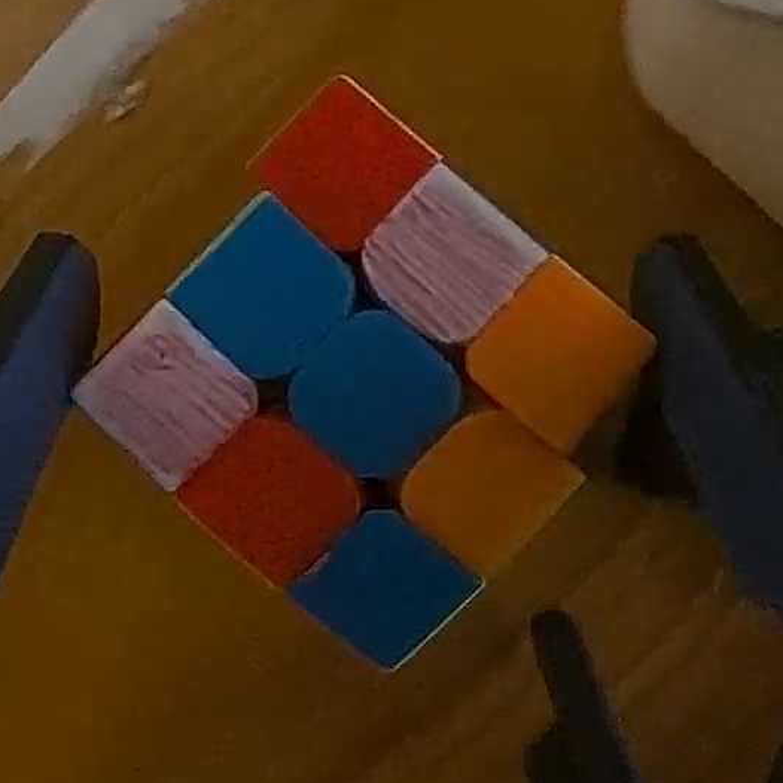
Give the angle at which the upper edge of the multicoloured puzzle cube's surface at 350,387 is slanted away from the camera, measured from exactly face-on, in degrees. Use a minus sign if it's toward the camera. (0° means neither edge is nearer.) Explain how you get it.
Normal (right, down, forward): (0.03, 0.06, -1.00)
Result: -3
